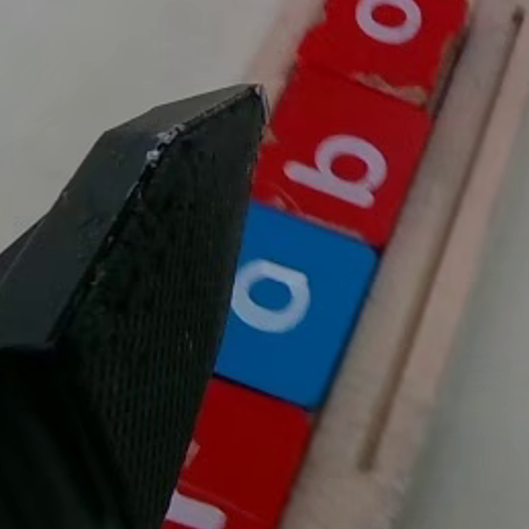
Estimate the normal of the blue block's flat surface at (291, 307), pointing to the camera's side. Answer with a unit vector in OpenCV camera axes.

(-0.01, -0.28, -0.96)

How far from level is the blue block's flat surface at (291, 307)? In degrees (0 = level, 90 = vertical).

2°

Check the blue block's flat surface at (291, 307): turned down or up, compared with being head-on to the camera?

up

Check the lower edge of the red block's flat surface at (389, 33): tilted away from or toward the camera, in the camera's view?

toward

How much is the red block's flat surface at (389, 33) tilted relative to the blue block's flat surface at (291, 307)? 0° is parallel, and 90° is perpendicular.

4°

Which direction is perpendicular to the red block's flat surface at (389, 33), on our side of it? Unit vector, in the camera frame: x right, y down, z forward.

(-0.07, -0.25, -0.96)

